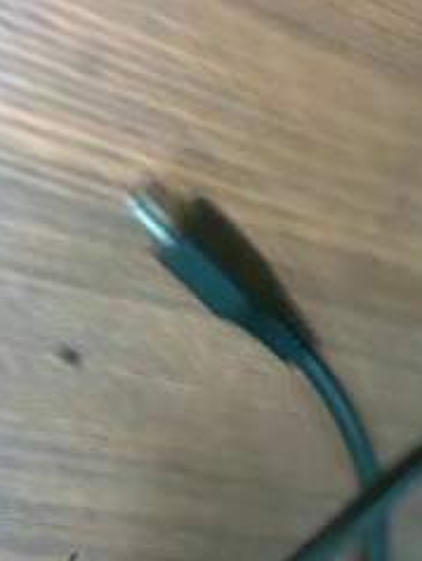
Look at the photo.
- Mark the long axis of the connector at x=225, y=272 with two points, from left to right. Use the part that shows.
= x=138, y=186 and x=307, y=352
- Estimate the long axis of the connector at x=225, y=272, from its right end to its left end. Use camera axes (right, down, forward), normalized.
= (-0.70, -0.69, -0.17)
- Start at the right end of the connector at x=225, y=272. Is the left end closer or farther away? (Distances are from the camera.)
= Closer
